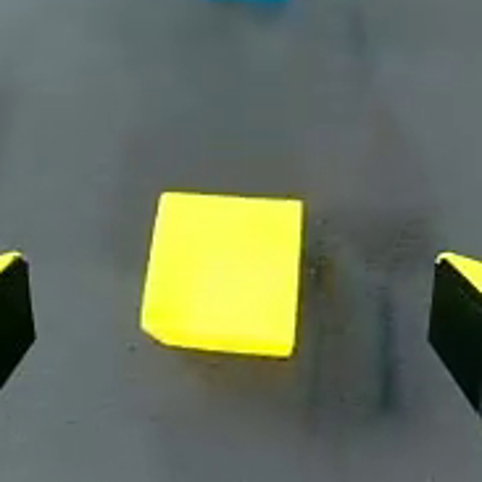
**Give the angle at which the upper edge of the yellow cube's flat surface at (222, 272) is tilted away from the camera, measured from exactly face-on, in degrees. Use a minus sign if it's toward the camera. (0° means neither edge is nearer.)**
11

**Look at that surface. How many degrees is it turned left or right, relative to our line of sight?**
5 degrees left

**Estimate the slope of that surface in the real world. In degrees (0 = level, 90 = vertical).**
2 degrees

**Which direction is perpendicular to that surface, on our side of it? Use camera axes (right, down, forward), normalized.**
(-0.06, -0.25, -0.97)

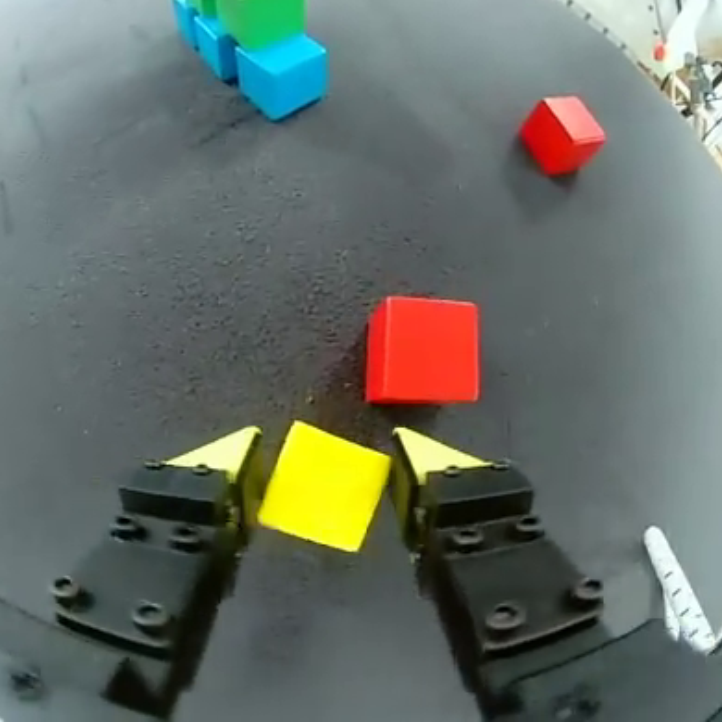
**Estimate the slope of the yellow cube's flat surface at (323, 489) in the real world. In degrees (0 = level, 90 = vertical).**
2 degrees

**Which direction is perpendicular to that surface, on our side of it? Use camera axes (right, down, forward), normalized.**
(0.17, -0.16, -0.97)

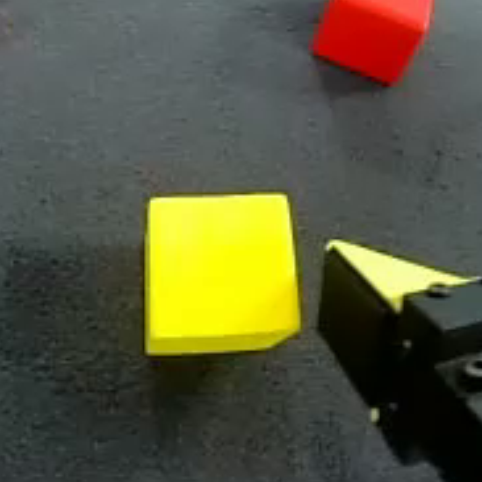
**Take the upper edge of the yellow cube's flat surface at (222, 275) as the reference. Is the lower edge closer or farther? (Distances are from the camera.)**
closer

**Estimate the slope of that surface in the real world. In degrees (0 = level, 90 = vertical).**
3 degrees

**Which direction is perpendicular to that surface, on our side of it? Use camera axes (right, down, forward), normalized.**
(0.15, -0.35, -0.92)

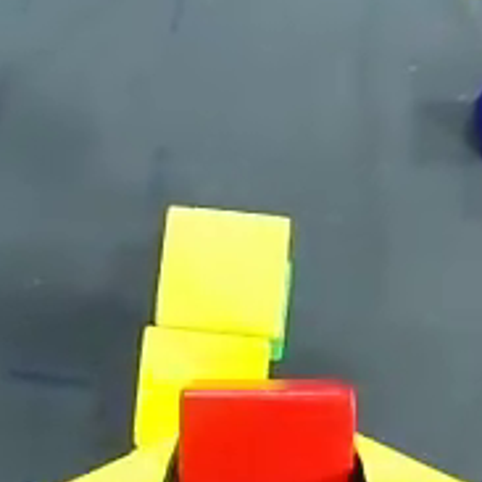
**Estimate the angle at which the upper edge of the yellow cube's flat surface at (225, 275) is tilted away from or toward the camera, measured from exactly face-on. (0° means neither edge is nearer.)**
5 degrees away

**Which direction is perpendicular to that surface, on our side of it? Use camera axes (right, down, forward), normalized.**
(-0.04, -0.15, -0.99)

